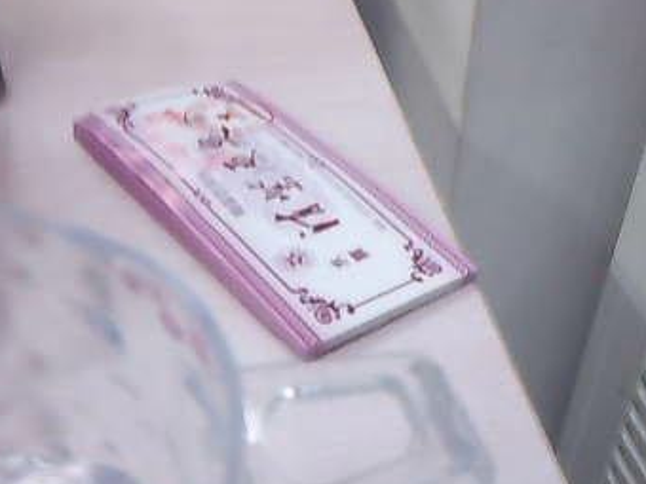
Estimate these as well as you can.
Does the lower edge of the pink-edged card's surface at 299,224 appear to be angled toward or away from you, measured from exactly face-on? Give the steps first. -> Normal (right, down, forward): [0.03, -0.77, -0.64]
Result: toward
